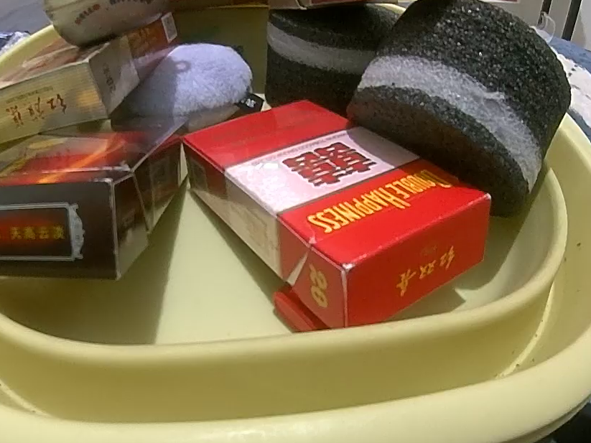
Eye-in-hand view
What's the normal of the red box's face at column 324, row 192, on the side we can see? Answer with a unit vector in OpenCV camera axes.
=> [-0.02, -0.79, -0.61]
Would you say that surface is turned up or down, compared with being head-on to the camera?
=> up
